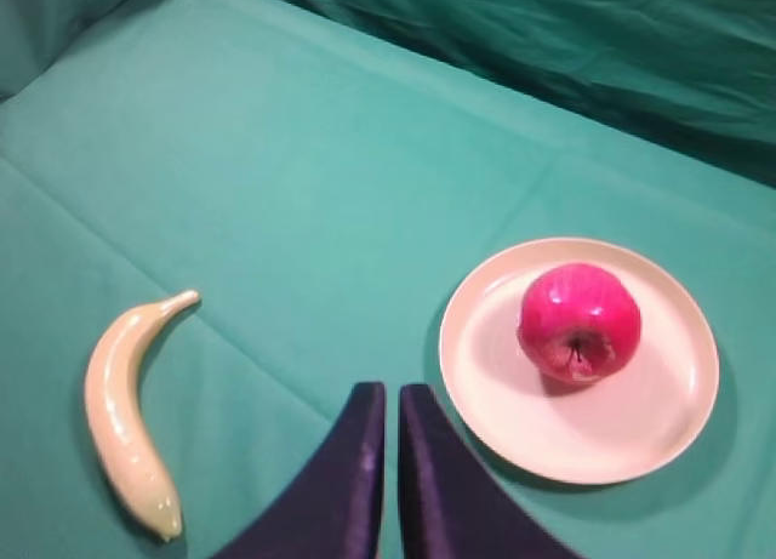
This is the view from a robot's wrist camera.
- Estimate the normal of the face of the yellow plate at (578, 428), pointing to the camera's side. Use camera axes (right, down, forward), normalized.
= x=-0.13, y=-0.51, z=-0.85
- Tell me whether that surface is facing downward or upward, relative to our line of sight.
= Upward.
